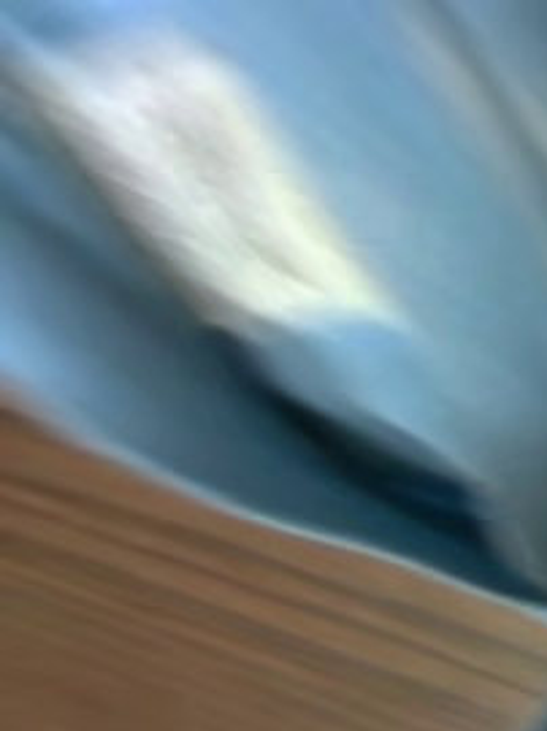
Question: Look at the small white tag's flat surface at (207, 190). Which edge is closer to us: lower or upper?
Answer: The upper edge.

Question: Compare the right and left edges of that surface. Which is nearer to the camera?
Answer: The right edge.

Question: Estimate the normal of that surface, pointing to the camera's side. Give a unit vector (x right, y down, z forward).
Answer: x=-0.63, y=0.44, z=-0.64

